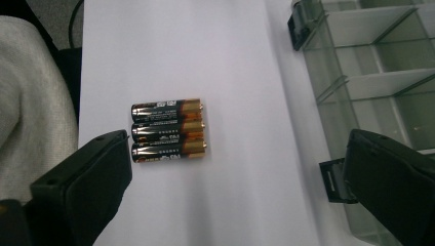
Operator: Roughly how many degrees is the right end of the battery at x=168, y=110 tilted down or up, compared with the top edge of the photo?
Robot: 7° up
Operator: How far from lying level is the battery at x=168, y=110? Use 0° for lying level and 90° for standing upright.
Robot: 1°
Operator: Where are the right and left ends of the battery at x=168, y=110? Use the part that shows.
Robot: x=202, y=106 and x=131, y=114
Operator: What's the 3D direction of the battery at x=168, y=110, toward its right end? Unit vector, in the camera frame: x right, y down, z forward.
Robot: [0.99, -0.12, 0.05]
